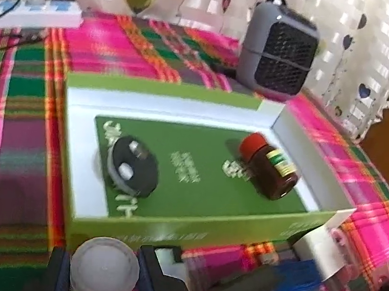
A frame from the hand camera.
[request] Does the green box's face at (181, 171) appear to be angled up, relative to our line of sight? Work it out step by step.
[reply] Normal (right, down, forward): (0.37, -0.73, -0.58)
Result: yes
